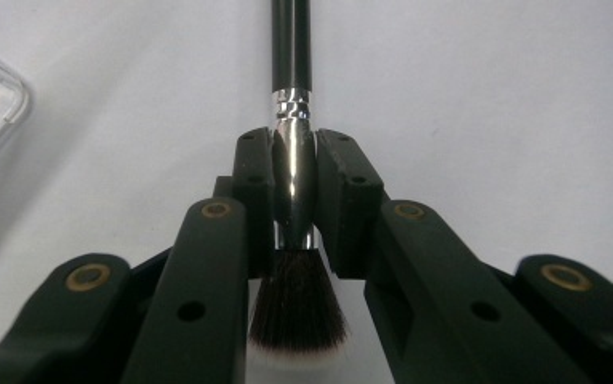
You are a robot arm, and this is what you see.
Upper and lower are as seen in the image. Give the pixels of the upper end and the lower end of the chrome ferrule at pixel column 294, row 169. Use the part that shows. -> column 293, row 88 and column 296, row 248
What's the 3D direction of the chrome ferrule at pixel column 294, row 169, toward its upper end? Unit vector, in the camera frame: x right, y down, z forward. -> [-0.02, -1.00, 0.05]
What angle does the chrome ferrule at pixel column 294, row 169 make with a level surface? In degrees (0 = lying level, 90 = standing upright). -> 1 degree
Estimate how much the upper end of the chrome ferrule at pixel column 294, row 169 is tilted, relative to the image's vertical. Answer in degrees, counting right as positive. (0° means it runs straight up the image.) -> -1
